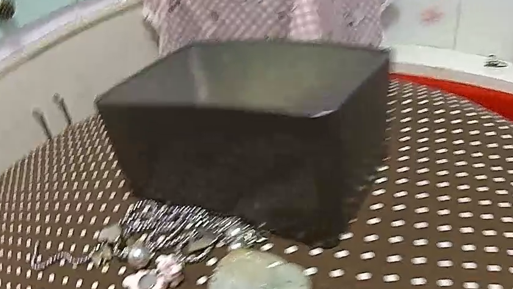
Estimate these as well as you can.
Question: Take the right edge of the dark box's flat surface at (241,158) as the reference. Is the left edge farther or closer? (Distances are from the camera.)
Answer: Farther.

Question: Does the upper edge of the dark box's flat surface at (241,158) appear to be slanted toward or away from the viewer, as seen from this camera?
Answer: Toward the viewer.

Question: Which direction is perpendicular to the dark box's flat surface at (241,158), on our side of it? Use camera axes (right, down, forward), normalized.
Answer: [-0.50, 0.49, -0.71]

